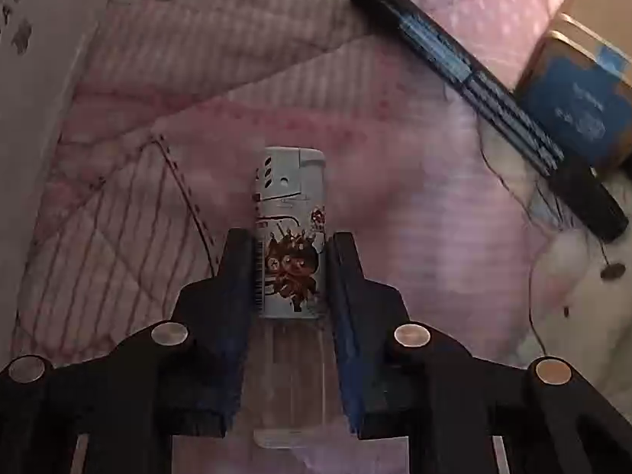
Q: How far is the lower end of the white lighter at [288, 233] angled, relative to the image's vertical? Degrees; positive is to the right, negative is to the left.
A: -1
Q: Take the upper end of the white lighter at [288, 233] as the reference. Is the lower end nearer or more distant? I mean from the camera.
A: nearer
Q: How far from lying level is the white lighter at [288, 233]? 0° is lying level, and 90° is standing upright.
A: 0 degrees
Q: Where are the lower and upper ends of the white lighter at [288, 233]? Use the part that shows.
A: [287, 319] and [290, 147]
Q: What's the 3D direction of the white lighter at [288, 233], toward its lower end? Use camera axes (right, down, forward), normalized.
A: [0.00, 0.98, -0.21]
